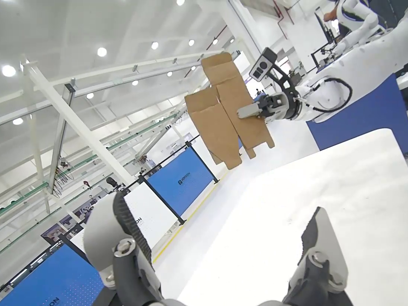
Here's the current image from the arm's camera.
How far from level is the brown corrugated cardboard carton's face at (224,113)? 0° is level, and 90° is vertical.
79 degrees

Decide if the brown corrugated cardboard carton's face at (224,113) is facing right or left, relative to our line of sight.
right

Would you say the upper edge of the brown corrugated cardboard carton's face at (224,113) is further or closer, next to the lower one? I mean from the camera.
further

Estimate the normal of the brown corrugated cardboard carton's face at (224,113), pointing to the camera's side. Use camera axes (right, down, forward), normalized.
(0.19, -0.30, -0.94)

